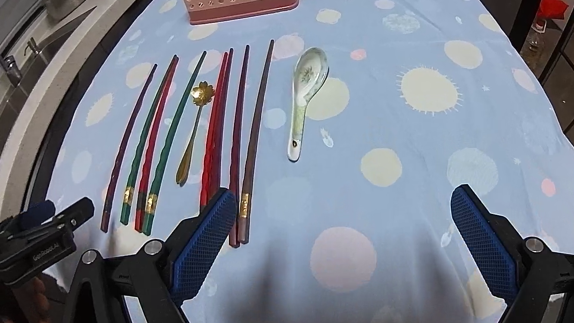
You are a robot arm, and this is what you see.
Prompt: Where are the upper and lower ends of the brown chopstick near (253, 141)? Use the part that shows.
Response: (273, 39) and (242, 243)

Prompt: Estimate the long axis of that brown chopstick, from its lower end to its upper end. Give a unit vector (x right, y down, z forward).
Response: [0.05, -0.87, 0.48]

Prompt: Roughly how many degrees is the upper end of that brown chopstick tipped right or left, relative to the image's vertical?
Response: right by 9°

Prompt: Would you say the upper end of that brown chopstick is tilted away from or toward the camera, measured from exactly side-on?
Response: away from the camera

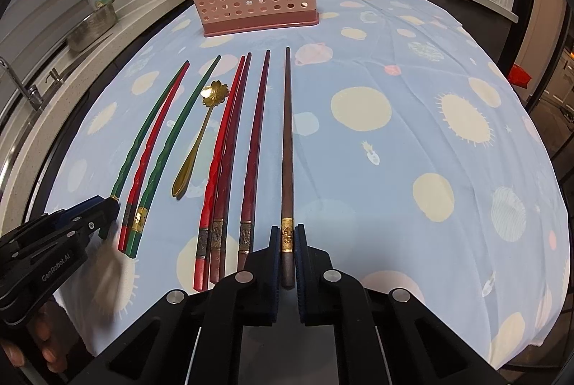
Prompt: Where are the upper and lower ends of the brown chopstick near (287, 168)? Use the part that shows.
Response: (287, 47) and (287, 290)

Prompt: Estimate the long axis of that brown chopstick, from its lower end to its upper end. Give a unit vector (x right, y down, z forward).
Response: [0.00, -0.89, 0.46]

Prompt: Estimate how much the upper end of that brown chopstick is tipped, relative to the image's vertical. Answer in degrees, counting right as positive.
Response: 0

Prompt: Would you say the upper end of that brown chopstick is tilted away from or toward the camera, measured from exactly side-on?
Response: away from the camera

